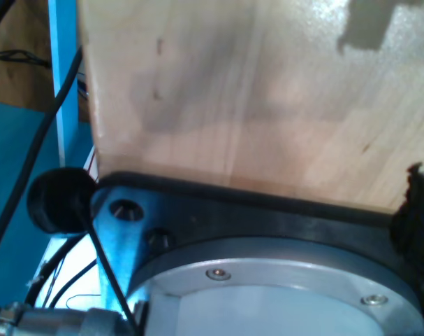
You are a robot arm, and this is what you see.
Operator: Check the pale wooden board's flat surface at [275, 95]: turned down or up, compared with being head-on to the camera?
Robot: Down
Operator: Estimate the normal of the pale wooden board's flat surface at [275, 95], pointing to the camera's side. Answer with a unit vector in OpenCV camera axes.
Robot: x=-0.09, y=0.70, z=-0.71
